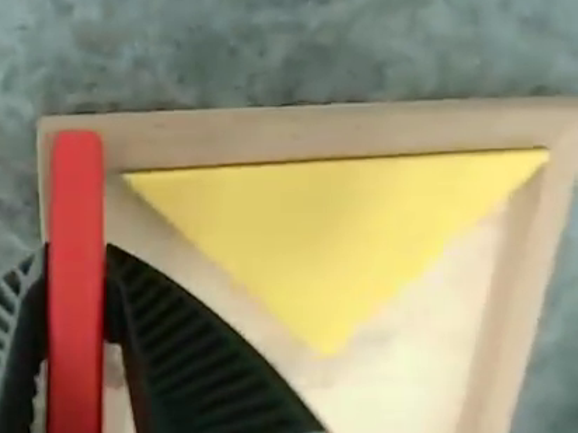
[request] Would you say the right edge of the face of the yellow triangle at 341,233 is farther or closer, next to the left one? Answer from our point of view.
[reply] farther
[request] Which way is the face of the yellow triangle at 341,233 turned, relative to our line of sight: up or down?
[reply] down
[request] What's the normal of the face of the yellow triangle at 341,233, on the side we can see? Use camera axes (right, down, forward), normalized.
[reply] (0.32, 0.36, -0.88)
